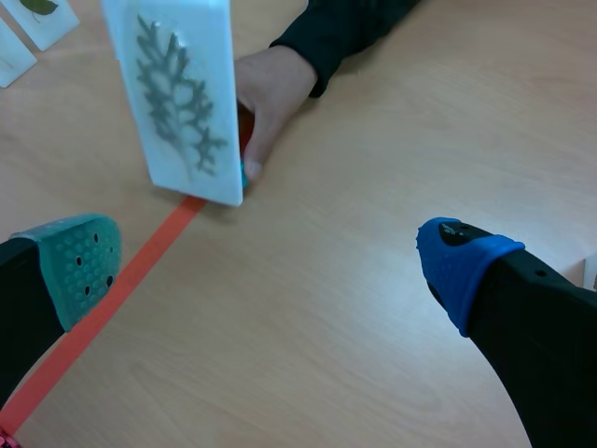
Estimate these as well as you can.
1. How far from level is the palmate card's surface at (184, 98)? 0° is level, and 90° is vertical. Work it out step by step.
Normal (right, down, forward): (-0.32, 0.61, -0.73)
Up: (-0.07, -0.42, -0.91)
Result: 65°
